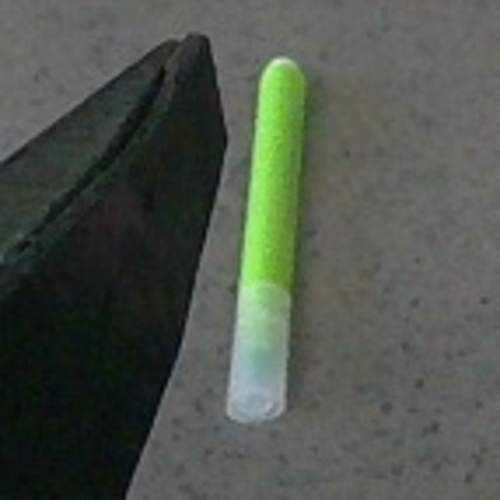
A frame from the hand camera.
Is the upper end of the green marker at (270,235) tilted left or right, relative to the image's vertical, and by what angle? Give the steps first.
Ends: upper (284,60); lower (254,421)
Result: right by 5 degrees
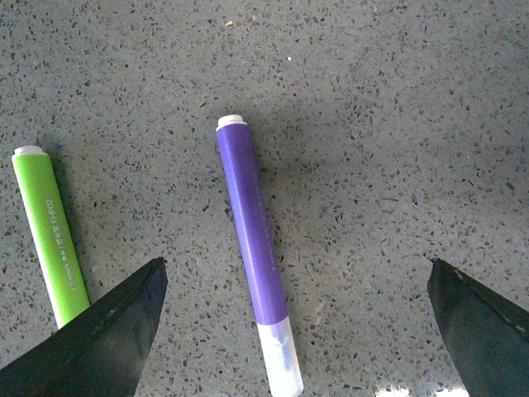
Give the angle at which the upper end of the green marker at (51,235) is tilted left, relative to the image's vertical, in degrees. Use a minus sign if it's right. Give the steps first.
Ends: upper (27,146); lower (75,322)
Result: 15
